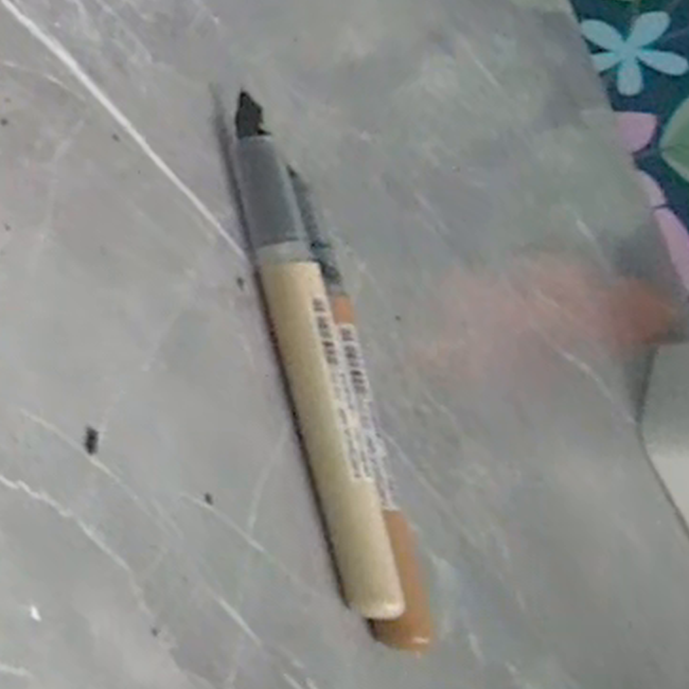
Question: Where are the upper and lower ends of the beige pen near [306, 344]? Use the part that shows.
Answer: [236, 94] and [383, 618]

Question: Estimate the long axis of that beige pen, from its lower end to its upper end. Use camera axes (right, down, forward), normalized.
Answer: [-0.18, -0.97, 0.16]

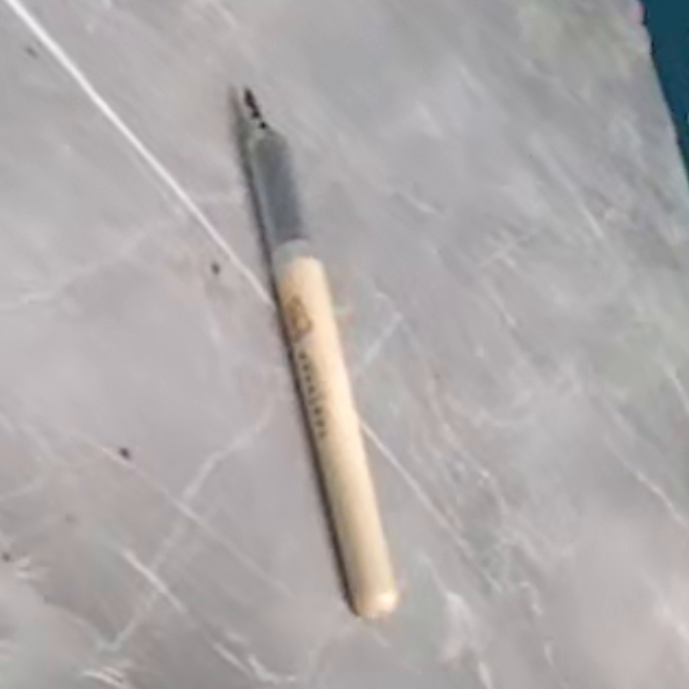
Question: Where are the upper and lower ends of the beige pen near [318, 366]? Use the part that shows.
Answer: [249, 90] and [380, 615]

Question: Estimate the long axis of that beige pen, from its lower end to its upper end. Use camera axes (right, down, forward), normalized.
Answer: [-0.23, -0.86, 0.46]

